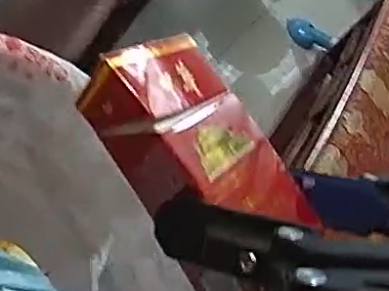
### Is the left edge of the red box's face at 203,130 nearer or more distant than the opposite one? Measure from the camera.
Nearer

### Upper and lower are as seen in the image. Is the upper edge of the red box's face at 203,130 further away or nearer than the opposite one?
Further away

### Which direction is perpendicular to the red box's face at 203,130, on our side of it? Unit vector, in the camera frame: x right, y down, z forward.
x=0.66, y=-0.49, z=-0.58

